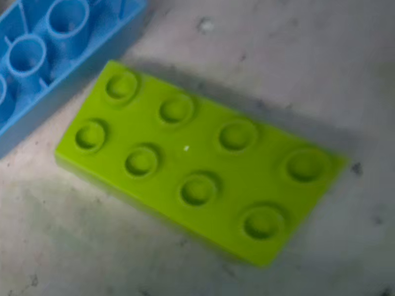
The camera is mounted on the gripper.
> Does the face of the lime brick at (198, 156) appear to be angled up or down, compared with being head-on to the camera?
Up.
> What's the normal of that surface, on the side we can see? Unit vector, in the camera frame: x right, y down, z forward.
[0.25, -0.27, -0.93]
